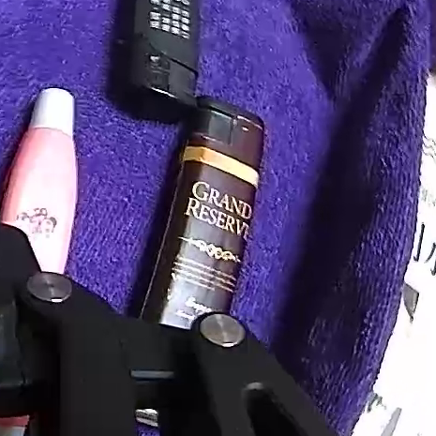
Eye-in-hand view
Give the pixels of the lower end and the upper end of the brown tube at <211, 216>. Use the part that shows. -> <180, 328> and <232, 102>
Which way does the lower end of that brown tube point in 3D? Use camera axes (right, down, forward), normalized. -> (-0.18, 0.92, -0.35)
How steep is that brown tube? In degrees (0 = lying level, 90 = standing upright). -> 2 degrees
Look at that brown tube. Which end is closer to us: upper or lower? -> Lower
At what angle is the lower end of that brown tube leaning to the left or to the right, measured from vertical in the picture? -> Left by 13 degrees
